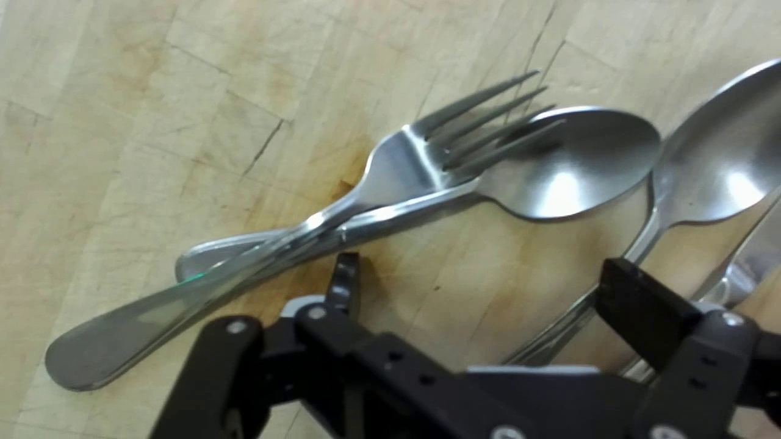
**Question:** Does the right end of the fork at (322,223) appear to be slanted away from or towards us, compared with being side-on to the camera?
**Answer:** Towards

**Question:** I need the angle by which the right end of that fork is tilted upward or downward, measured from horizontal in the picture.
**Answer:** Up by 30°

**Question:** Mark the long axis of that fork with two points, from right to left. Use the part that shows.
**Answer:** (548,94) and (51,377)

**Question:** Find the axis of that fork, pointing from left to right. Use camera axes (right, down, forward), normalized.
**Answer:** (0.87, -0.49, -0.09)

